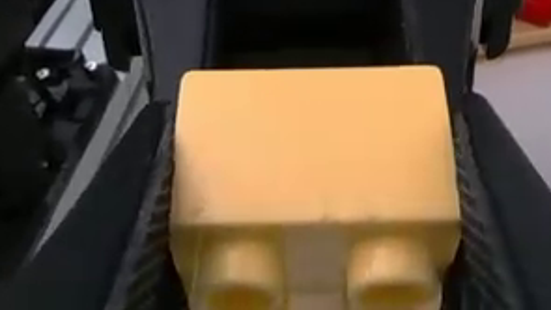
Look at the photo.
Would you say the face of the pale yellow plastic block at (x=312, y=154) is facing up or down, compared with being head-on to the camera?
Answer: up
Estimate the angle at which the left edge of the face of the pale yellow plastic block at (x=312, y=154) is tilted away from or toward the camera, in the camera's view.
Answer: away from the camera by 2°
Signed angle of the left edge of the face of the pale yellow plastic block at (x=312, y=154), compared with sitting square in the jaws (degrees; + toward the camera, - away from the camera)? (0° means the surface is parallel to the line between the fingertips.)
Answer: -1
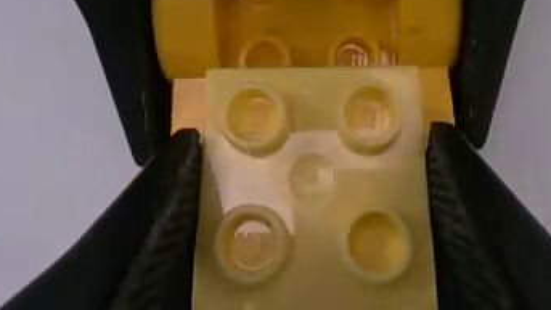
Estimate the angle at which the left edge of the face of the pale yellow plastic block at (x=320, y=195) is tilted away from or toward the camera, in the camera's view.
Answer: away from the camera by 1°
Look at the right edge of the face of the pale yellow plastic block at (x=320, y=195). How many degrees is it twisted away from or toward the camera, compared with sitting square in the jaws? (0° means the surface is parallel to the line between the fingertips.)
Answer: toward the camera by 1°
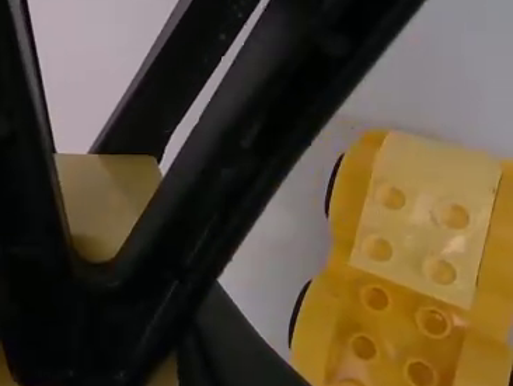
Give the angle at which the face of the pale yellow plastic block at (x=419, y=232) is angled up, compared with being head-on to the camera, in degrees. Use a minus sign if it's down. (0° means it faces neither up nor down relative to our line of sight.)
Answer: 4
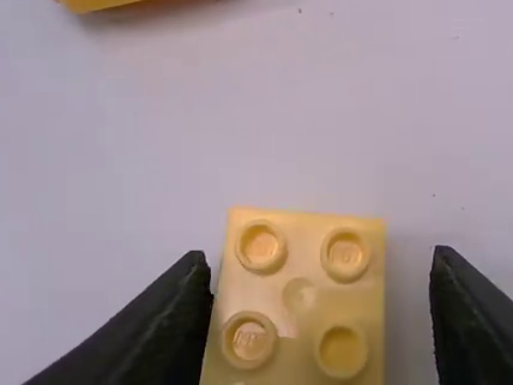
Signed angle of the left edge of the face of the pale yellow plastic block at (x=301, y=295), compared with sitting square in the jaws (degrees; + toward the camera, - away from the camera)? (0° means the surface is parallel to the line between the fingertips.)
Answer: -1
